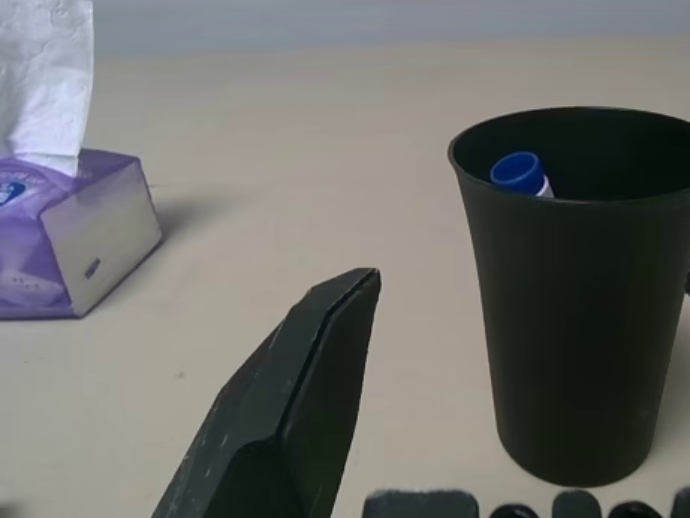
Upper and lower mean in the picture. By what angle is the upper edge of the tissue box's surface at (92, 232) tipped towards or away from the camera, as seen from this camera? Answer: away from the camera by 8°
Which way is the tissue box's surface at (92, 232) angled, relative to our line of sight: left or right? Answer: right
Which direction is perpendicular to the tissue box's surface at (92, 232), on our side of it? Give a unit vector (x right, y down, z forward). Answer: (0.96, -0.07, -0.28)
